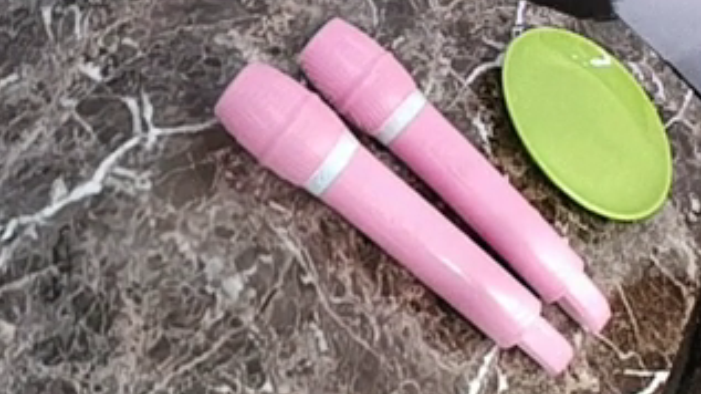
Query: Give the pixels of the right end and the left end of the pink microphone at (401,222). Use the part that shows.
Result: (567,366) and (232,83)
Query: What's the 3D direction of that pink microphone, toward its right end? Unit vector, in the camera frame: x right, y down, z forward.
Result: x=0.76, y=0.62, z=0.17
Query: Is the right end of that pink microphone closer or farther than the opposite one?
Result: farther
